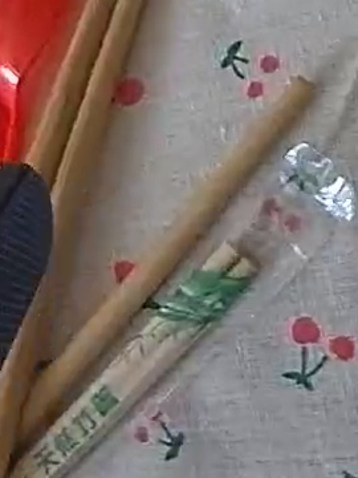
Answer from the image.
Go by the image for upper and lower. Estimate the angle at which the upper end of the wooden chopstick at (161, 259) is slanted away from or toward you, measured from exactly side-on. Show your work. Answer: Ends: upper (308, 79); lower (13, 434)
Axis, lower to upper (right, down, forward): x=0.60, y=-0.73, z=-0.32
Result: toward by 22 degrees
